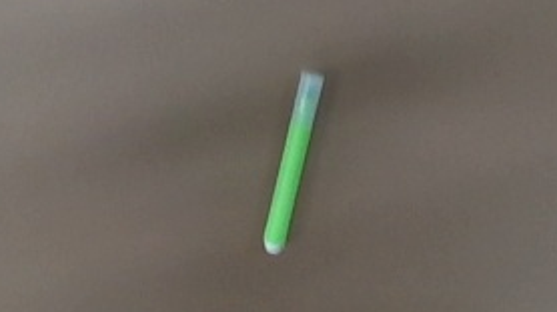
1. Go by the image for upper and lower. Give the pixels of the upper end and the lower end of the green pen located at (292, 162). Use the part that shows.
(314, 72) and (270, 253)
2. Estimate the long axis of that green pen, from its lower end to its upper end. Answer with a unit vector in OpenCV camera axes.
[0.21, -0.92, -0.33]
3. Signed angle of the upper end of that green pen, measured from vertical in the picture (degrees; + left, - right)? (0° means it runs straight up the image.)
-13
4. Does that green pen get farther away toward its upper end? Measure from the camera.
No
